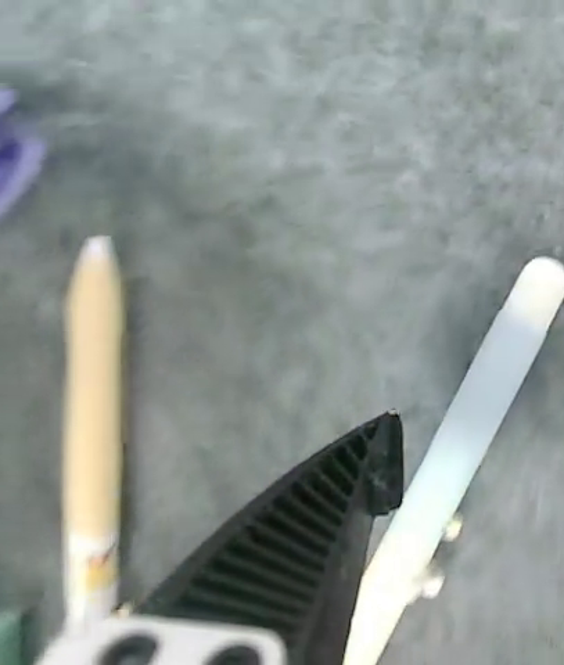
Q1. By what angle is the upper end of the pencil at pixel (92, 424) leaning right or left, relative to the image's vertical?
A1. Right by 1°.

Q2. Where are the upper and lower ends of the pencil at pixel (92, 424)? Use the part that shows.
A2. (96, 236) and (90, 624)

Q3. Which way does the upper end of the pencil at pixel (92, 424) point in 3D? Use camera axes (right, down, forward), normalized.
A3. [0.02, -1.00, 0.01]

